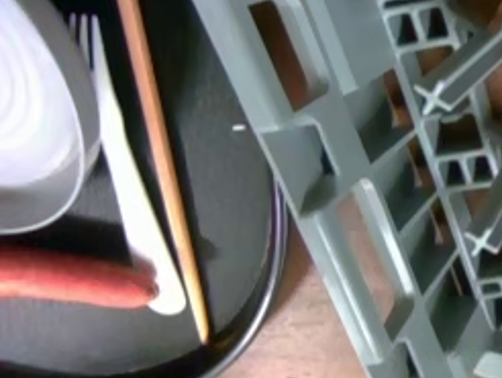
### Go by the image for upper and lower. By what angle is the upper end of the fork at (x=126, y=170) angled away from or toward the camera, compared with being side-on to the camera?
toward by 22°

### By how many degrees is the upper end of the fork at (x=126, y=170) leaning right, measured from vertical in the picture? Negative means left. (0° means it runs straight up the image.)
-17

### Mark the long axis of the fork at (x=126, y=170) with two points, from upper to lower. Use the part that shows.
(x=79, y=14) and (x=169, y=314)

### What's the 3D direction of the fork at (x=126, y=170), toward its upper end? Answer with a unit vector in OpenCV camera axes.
[-0.16, -0.90, -0.41]

